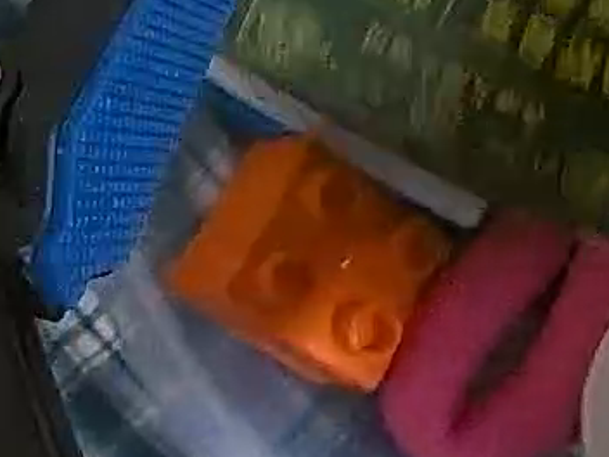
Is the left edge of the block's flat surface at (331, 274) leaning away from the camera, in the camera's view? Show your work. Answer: Normal (right, down, forward): [0.32, 0.05, -0.95]
Result: No
